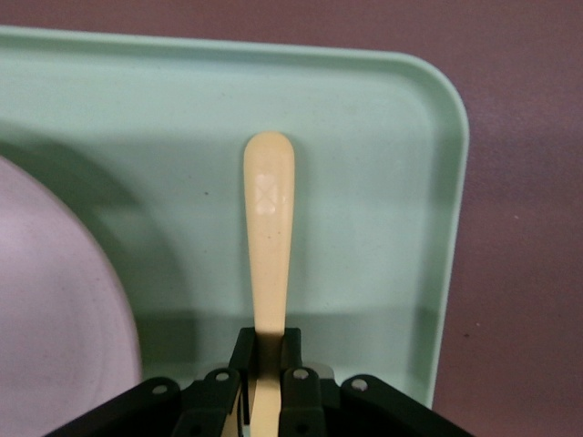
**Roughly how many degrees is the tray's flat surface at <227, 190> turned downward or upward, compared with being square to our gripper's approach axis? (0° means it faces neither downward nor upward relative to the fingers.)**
4° down

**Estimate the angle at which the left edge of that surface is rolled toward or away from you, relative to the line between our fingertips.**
1° toward

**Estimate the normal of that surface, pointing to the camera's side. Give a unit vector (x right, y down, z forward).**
(0.02, 0.17, -0.98)

